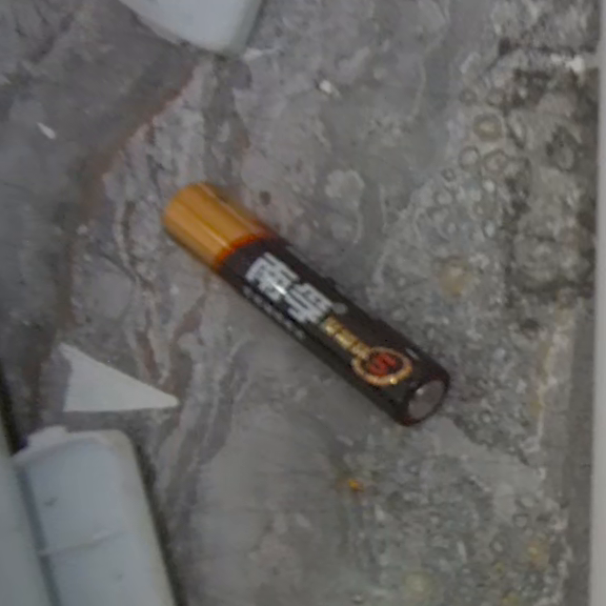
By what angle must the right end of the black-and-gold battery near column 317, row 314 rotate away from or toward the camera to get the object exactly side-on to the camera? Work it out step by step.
Ends: right column 433, row 412; left column 175, row 196
Axis, left to right (right, down, forward): x=0.62, y=0.56, z=-0.55
Result: Turn it away from the camera by 33°

